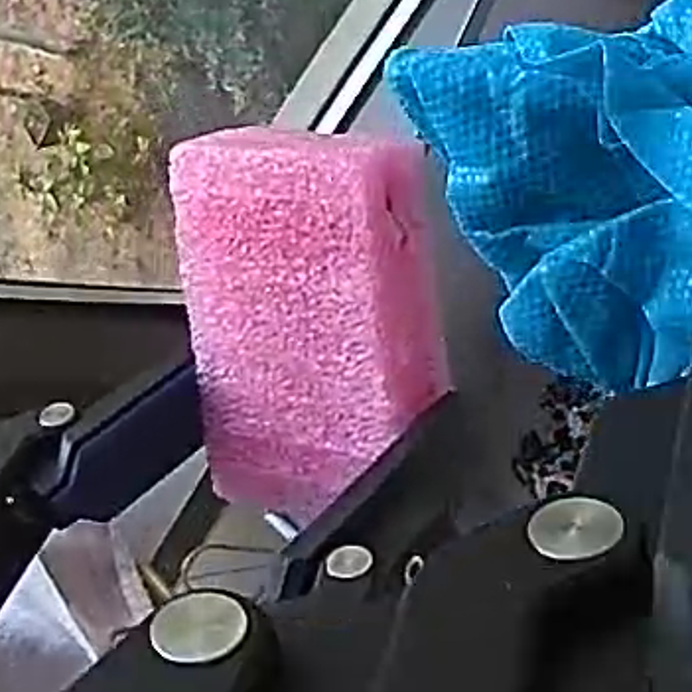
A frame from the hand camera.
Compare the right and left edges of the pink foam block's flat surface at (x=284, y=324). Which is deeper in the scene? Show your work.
Normal (right, down, forward): (-0.61, 0.28, -0.74)
Result: The left edge
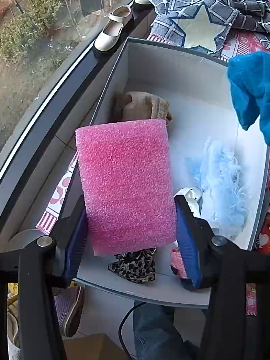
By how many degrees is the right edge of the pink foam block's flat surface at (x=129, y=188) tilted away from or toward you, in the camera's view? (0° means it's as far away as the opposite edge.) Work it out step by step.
Normal (right, down, forward): (0.07, 0.15, -0.99)
Result: 3 deg away from me
